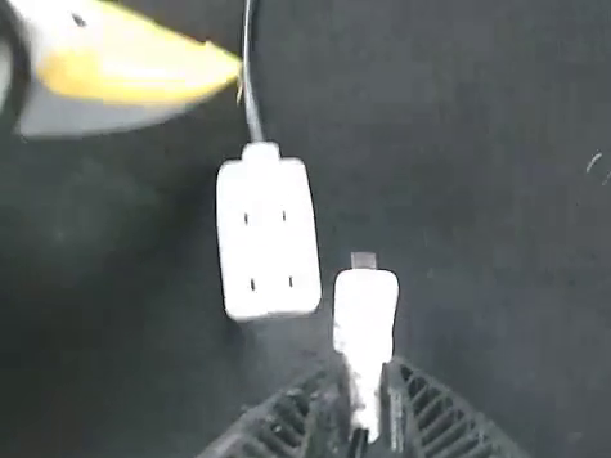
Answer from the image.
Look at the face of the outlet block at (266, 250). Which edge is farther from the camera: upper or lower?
Upper.
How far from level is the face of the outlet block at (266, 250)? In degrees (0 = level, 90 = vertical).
2 degrees.
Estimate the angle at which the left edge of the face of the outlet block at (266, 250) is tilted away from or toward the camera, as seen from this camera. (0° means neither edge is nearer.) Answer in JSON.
{"direction": "away", "degrees": 4}
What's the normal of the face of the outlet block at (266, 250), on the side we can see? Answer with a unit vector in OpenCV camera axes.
(0.00, -0.20, -0.98)
